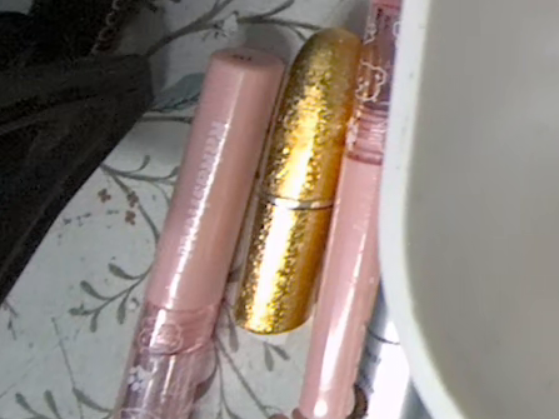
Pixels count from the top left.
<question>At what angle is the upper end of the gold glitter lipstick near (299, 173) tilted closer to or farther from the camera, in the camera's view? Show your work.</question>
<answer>Ends: upper (332, 27); lower (263, 333)
Axis, lower to upper (right, down, forward): (0.13, -0.90, -0.41)
Result: 23 deg closer</answer>
